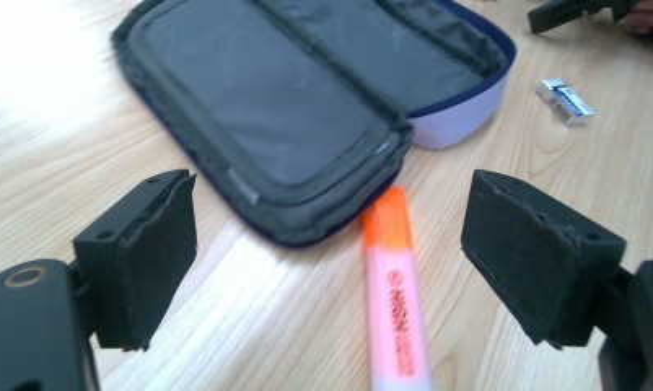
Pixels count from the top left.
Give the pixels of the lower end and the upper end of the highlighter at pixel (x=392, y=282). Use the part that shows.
(x=402, y=390) and (x=383, y=187)
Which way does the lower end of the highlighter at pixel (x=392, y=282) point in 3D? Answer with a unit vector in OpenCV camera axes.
(-0.01, 0.82, -0.57)
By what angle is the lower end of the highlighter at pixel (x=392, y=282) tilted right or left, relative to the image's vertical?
5 degrees right
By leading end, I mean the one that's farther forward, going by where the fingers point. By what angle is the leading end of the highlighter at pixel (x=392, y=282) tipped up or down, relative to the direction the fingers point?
38 degrees up
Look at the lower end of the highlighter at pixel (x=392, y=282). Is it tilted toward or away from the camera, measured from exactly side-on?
toward
